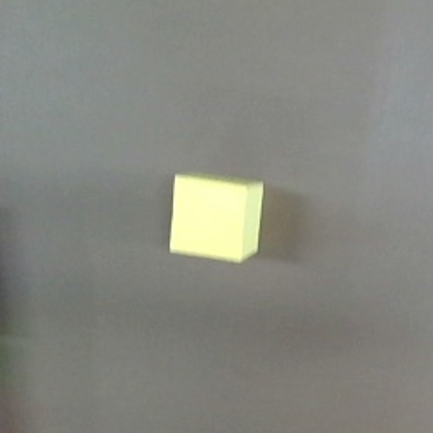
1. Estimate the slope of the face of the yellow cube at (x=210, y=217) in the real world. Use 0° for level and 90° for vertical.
0 deg.
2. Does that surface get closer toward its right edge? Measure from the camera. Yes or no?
Yes.
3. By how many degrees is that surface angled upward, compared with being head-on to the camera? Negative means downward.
-6
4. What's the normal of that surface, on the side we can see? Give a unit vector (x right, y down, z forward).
x=-0.29, y=0.09, z=-0.95
